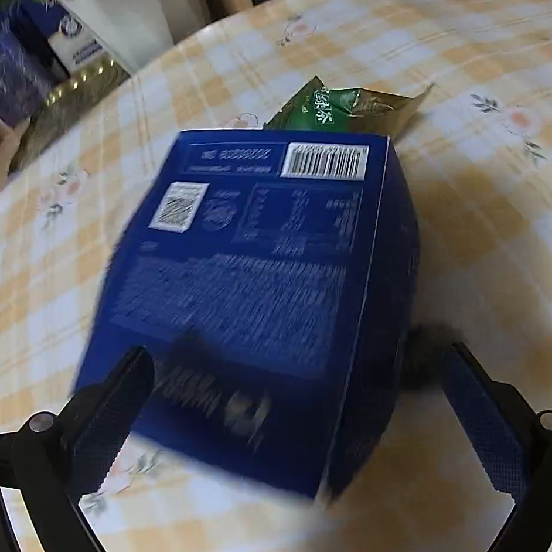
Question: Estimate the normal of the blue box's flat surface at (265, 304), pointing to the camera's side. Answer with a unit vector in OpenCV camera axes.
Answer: (-0.27, -0.42, -0.87)

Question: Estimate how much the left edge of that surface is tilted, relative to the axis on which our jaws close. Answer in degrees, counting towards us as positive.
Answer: -14

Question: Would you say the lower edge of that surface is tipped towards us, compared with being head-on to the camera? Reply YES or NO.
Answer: YES

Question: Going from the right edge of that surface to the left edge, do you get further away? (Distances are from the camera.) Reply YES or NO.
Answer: YES

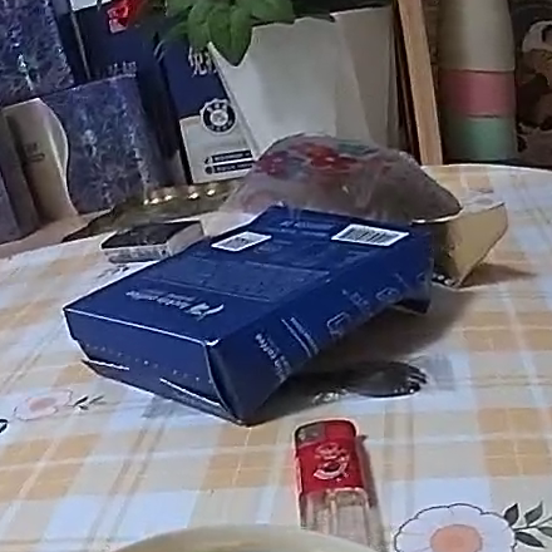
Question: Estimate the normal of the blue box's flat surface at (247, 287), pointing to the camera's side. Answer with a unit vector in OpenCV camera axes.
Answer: (-0.15, -0.94, -0.32)

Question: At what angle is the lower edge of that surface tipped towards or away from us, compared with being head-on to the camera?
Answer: 71 degrees towards

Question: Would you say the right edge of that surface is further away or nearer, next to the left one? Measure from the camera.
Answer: nearer

